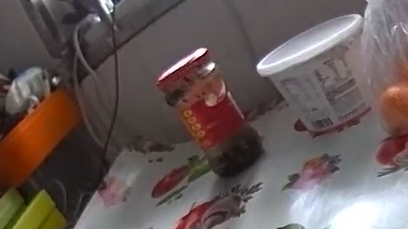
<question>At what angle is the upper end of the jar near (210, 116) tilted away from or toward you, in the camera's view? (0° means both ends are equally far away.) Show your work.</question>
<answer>Ends: upper (178, 61); lower (244, 169)
Axis, lower to upper (right, down, forward): (-0.54, -0.81, -0.21)
Result: 13° toward</answer>
